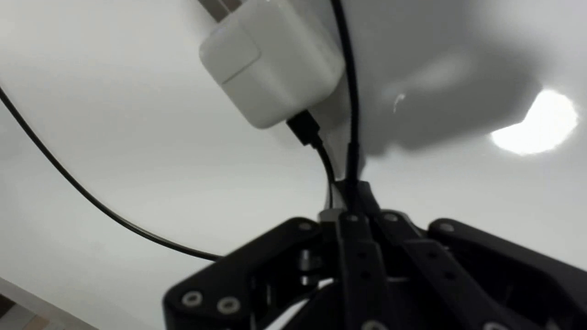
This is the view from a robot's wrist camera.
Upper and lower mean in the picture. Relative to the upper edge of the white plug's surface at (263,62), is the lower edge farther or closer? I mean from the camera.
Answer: farther
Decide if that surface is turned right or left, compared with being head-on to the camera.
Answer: left
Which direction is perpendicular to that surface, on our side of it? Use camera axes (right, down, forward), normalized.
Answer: [-0.28, 0.57, -0.77]
